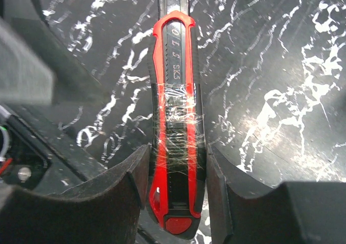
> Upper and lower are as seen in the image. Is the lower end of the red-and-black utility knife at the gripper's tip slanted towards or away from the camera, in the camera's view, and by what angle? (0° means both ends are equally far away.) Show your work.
Ends: lower (x=178, y=239); upper (x=176, y=0)
Axis, upper to lower (right, down, forward): (0.01, 1.00, -0.03)
Result: towards by 3 degrees
